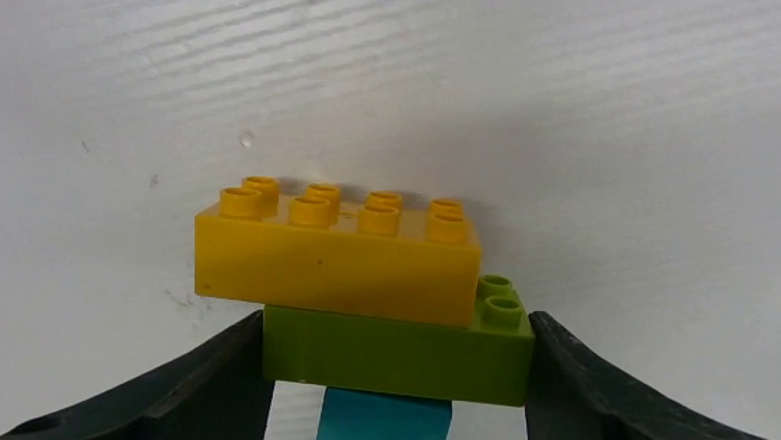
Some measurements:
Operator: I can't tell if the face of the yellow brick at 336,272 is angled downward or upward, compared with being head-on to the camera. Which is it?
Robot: Downward
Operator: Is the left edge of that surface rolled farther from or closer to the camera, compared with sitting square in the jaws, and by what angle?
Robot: 2° farther from the camera
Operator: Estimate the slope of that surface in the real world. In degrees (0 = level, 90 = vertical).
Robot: 4°
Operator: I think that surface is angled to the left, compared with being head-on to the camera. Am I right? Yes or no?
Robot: Yes
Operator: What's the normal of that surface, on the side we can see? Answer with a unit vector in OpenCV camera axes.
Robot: (-0.08, 0.22, -0.97)
